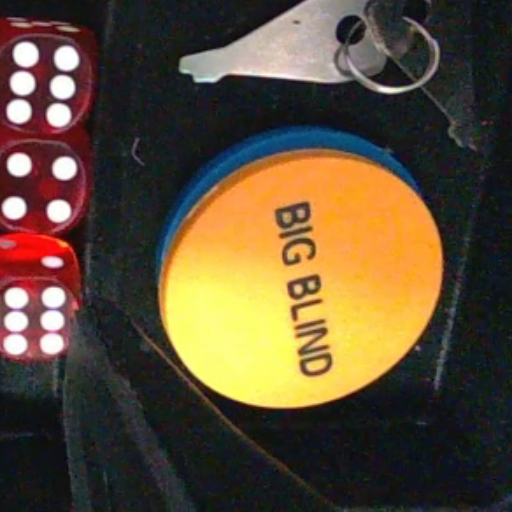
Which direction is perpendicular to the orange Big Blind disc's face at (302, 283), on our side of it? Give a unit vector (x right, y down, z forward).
(0.40, 0.44, -0.81)

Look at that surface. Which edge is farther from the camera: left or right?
the right edge

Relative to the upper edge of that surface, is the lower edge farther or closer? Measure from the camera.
farther

